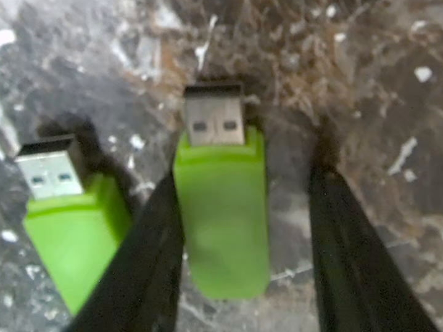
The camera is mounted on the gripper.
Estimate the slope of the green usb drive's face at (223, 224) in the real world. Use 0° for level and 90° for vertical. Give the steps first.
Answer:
Normal (right, down, forward): x=-0.03, y=0.74, z=-0.68
Up: x=-0.06, y=0.73, z=-0.68
Result: 2°
